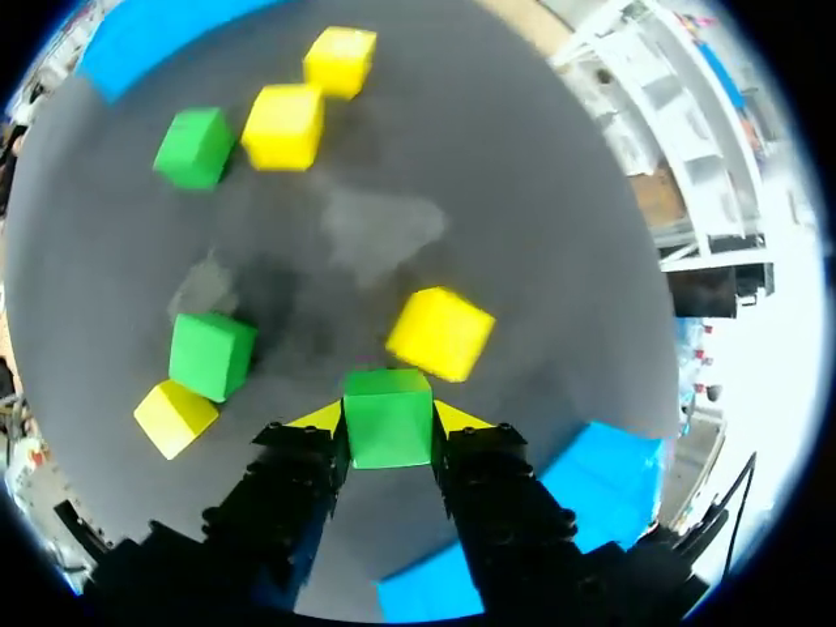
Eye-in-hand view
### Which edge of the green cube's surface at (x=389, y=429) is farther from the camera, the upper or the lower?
the lower edge

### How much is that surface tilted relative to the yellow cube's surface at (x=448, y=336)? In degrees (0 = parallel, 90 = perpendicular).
4°

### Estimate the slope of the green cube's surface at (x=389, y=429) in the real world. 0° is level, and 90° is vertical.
5°

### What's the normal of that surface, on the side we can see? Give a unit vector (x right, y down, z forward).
[0.17, 0.11, -0.98]

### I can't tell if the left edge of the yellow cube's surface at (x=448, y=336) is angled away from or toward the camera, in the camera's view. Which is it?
toward the camera

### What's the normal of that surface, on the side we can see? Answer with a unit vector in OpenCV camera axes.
[0.22, 0.05, -0.97]

